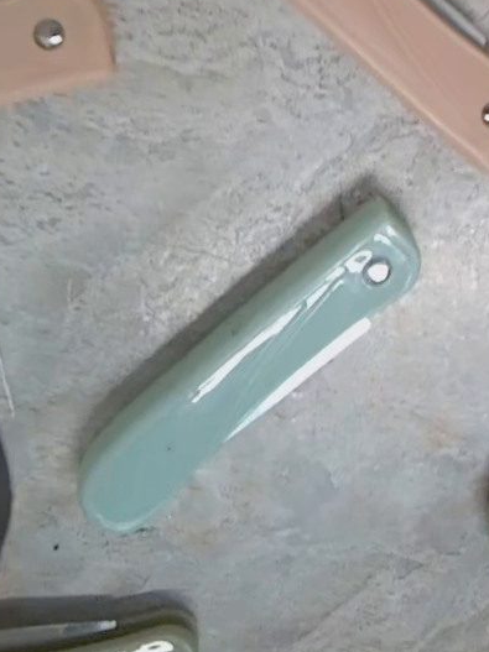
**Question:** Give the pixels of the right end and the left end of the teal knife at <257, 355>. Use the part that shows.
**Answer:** <405, 225> and <82, 506>

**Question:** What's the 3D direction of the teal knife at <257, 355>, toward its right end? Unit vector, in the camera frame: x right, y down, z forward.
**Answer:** [0.76, -0.57, -0.32]

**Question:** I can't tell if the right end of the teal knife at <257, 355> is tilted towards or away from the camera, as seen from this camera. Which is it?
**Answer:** Towards.

